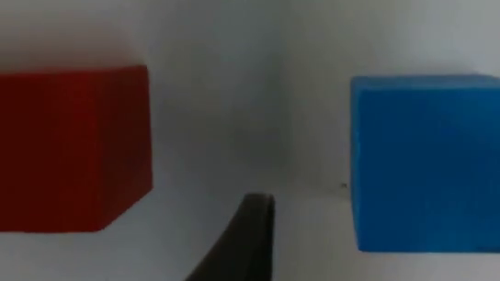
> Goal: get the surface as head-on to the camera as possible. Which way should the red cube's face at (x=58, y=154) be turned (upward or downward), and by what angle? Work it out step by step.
Normal (right, down, forward): (-0.14, 0.13, -0.98)
Result: Turn it up by 9°.
